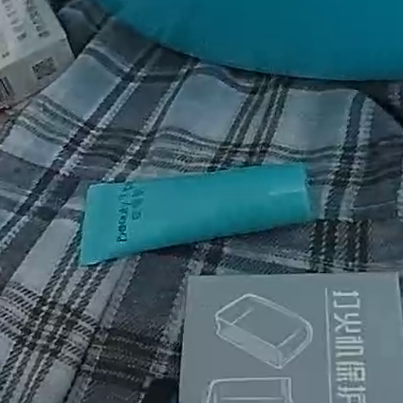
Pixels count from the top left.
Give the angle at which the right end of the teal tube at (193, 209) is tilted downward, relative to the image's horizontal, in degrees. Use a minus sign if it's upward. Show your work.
Ends: right (314, 191); left (72, 228)
Result: -9
